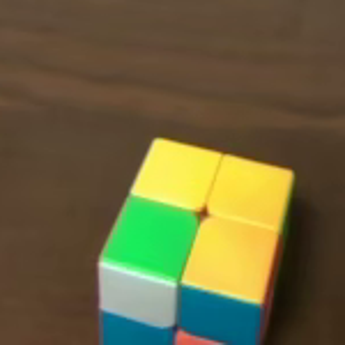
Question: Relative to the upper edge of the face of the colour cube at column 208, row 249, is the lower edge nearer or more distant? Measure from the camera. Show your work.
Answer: Normal (right, down, forward): x=0.00, y=-0.66, z=-0.76
Result: nearer

